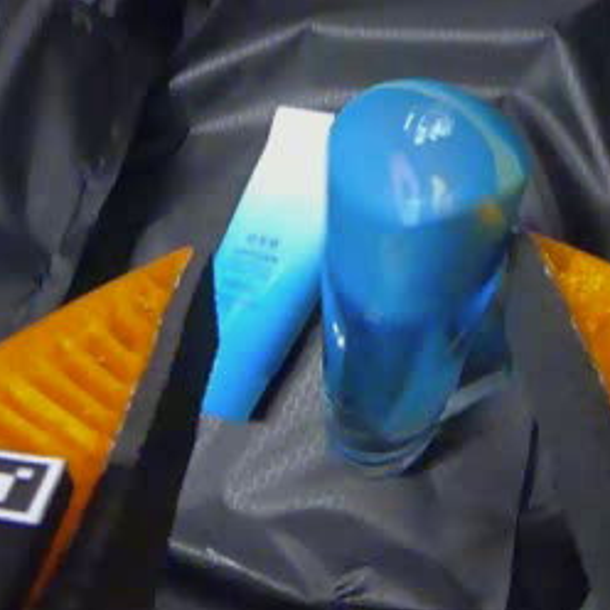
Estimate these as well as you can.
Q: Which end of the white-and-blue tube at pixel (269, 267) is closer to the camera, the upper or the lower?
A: The lower end
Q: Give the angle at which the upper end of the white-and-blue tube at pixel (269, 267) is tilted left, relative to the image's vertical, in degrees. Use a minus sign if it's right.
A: -11
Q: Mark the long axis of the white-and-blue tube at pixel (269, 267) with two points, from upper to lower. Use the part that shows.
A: (301, 108) and (237, 423)
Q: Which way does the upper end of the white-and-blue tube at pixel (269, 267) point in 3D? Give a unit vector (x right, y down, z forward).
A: [0.15, -0.98, 0.13]
